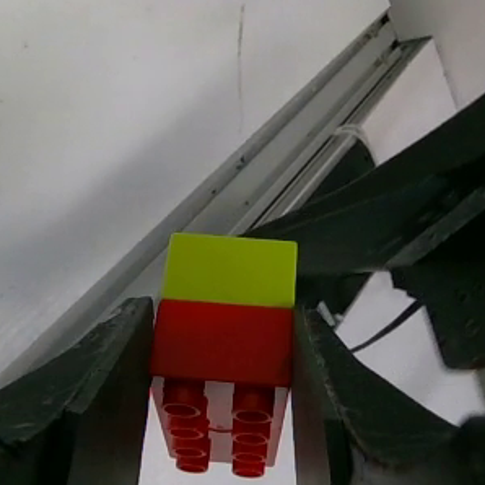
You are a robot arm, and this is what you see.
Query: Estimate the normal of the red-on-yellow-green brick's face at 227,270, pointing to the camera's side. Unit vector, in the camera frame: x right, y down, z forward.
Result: [0.02, -0.53, -0.85]
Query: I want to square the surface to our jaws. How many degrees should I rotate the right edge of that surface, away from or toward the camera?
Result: Turn it 1 degree toward the camera
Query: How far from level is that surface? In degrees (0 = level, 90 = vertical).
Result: 52 degrees
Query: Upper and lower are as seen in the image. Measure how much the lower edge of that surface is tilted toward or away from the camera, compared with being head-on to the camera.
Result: 29 degrees toward the camera
